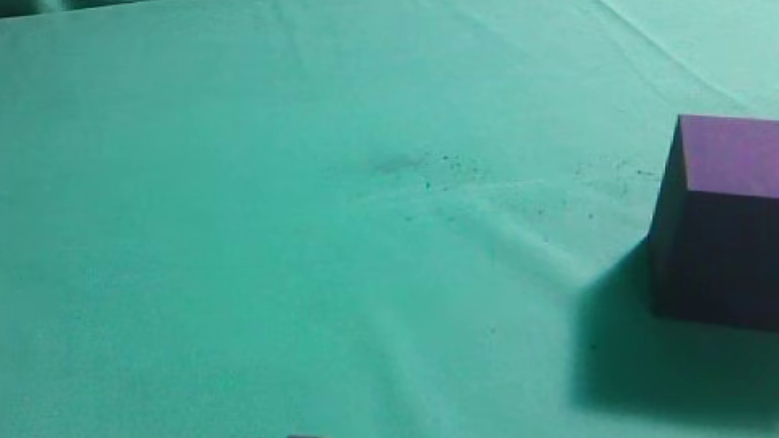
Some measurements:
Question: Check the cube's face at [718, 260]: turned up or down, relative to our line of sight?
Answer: Down

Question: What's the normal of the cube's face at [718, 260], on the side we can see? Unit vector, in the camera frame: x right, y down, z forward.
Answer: x=-0.27, y=0.50, z=-0.82

